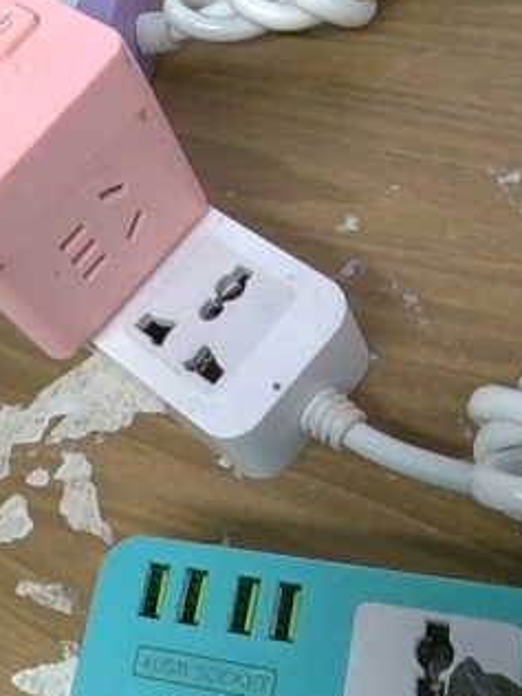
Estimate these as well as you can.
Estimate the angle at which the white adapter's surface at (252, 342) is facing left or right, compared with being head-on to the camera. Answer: 17 degrees left
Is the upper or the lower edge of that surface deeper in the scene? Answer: upper
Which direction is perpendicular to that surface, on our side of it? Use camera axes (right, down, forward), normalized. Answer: x=-0.26, y=-0.43, z=-0.87
